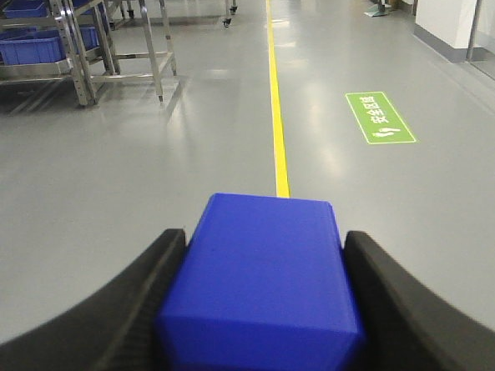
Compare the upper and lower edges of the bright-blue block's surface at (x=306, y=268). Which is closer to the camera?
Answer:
lower
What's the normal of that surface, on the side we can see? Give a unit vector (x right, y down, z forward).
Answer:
x=-0.02, y=-0.90, z=-0.44
